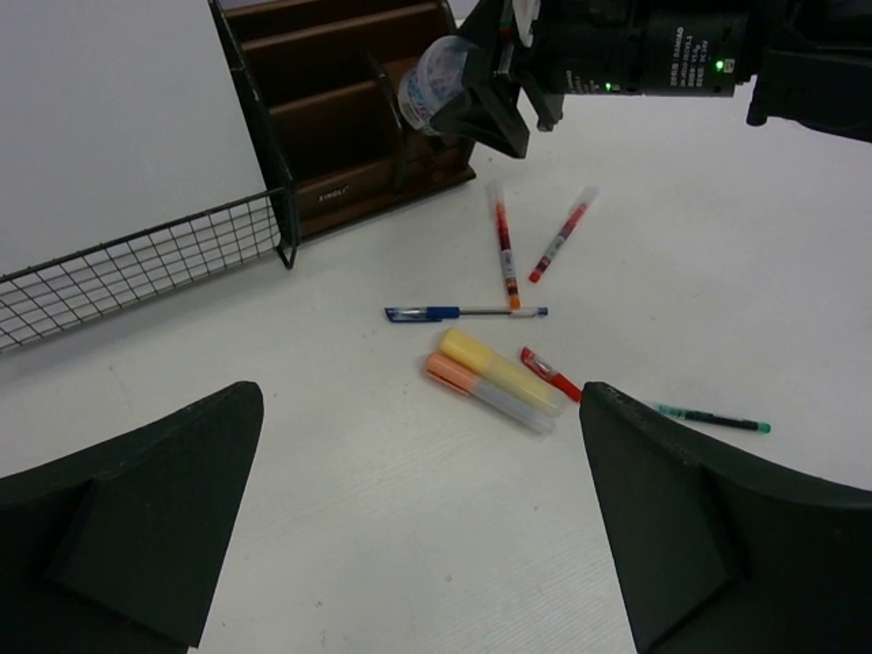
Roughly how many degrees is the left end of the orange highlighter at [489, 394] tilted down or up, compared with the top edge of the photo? up by 28°
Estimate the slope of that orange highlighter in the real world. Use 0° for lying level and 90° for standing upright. 3°
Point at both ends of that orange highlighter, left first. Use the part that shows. [427, 360] and [554, 429]
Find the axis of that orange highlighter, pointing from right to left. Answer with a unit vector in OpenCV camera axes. x=-0.88, y=-0.48, z=-0.01
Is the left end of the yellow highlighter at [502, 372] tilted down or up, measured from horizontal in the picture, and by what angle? up by 31°
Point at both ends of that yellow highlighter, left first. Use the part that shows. [443, 336] and [562, 408]
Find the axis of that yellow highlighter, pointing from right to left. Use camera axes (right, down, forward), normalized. x=-0.85, y=-0.52, z=-0.03
